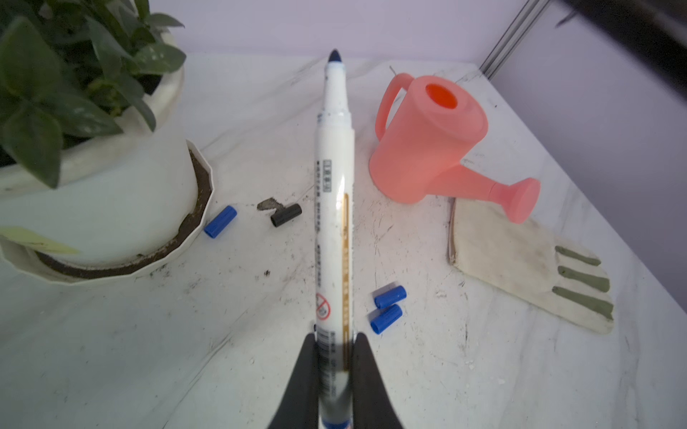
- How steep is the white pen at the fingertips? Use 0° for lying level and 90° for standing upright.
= 29°
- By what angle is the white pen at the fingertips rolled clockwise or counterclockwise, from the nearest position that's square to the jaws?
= 0°
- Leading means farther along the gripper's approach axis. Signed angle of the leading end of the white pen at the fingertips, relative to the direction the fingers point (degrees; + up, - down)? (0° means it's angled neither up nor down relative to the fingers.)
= 64
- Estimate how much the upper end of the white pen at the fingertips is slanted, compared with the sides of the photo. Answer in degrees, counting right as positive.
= 0
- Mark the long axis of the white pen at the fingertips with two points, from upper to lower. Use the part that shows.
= (335, 49) and (334, 428)
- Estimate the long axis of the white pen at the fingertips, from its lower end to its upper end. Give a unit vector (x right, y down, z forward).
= (0.00, -1.00, -0.02)
